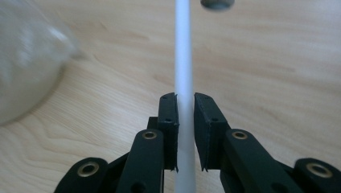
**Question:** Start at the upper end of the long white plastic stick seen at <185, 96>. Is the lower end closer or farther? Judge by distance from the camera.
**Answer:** Closer

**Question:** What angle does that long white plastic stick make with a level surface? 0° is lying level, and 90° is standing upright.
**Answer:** 15°

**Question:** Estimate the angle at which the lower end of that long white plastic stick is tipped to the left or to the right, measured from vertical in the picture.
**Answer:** To the right by 2°

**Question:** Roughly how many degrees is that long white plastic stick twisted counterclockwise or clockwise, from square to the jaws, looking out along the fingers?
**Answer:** Counterclockwise by 1°

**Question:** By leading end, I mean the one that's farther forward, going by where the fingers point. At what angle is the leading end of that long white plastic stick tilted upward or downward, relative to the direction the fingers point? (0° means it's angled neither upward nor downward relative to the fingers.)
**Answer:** Upward by 58°

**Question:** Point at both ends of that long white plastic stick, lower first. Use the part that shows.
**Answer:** <188, 192> and <181, 0>

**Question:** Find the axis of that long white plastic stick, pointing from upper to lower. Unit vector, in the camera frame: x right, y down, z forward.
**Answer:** x=0.02, y=0.97, z=-0.26

